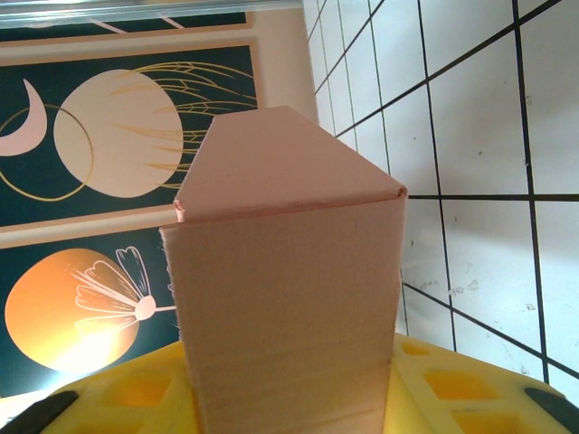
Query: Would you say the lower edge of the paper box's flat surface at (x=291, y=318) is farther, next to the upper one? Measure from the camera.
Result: Yes.
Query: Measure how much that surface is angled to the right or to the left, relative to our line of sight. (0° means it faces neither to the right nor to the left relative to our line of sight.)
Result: 12° right.
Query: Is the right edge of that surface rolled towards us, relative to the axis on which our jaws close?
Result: No.
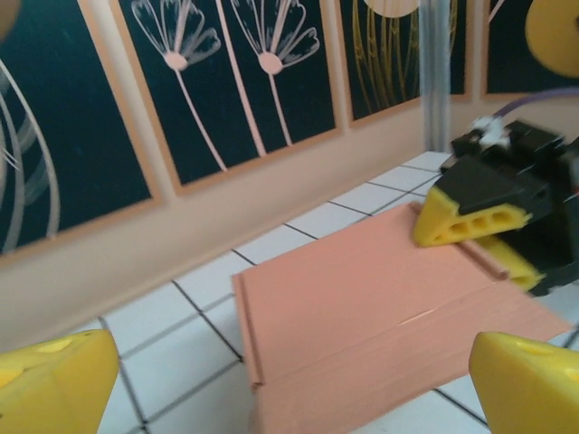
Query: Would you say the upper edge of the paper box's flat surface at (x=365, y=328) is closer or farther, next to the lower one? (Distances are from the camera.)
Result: Farther.
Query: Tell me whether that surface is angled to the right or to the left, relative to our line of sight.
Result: Left.
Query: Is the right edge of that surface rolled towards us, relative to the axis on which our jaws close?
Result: Yes.
